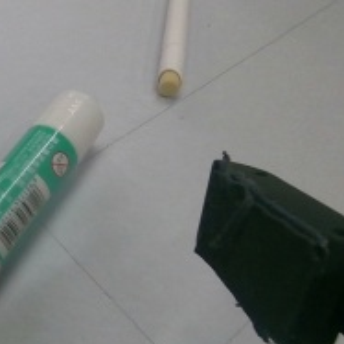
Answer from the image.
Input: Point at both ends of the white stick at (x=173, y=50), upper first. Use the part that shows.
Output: (x=179, y=0) and (x=167, y=96)
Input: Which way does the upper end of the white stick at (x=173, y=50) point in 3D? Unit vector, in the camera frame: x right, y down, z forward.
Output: x=0.06, y=-0.74, z=0.67
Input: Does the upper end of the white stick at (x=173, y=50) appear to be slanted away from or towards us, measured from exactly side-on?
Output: away from us
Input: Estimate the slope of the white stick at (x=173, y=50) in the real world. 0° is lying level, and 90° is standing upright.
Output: 1 degree
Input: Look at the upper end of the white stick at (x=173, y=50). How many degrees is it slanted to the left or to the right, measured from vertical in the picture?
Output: to the right by 7 degrees
